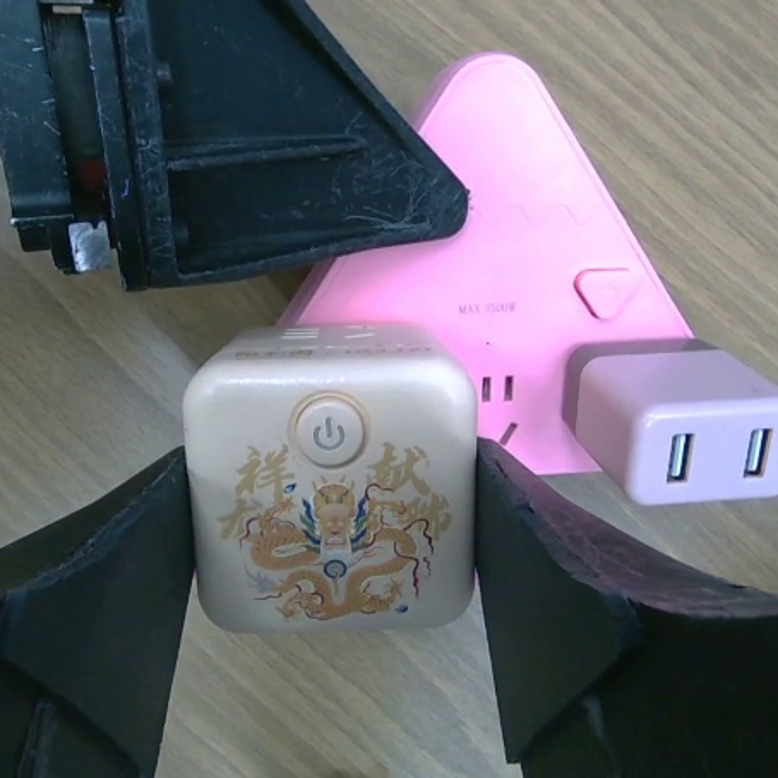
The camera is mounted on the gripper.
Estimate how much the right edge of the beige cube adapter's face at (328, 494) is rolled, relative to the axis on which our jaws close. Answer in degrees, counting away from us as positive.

1

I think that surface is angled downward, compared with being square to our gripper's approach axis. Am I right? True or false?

false

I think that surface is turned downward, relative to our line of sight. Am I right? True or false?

true

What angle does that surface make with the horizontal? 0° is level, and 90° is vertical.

15 degrees

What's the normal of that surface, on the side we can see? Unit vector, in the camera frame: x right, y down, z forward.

(0.06, 0.19, -0.98)

